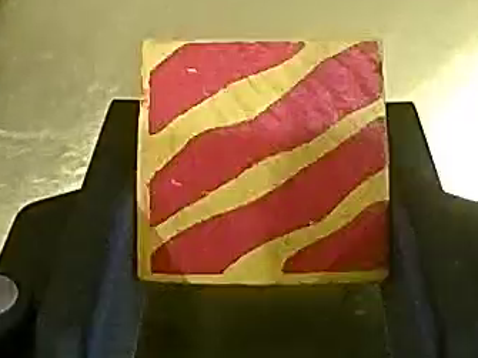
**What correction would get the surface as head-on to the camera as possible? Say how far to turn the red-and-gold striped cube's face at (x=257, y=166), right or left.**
turn it right by 1 degree

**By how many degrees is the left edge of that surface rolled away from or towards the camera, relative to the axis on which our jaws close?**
away by 2 degrees

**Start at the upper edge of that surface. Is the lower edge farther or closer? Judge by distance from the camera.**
closer

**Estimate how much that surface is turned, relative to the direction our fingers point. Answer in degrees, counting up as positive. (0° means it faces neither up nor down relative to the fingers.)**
42

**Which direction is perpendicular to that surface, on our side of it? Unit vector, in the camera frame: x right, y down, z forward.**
(-0.04, -0.15, -0.99)

